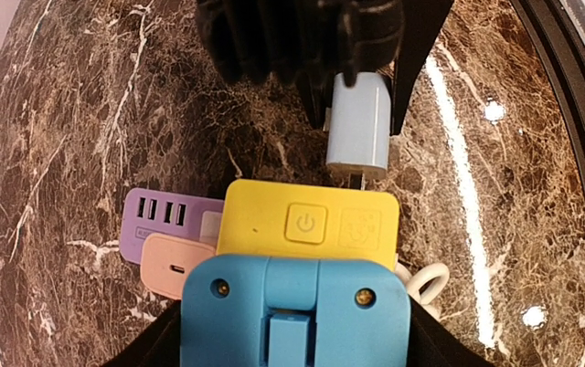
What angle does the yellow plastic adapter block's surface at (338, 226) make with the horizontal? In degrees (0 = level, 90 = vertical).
5°.

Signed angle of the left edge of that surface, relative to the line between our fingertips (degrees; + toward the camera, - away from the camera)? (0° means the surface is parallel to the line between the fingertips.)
-9

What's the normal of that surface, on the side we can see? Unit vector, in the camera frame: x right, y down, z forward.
(-0.15, -0.24, -0.96)

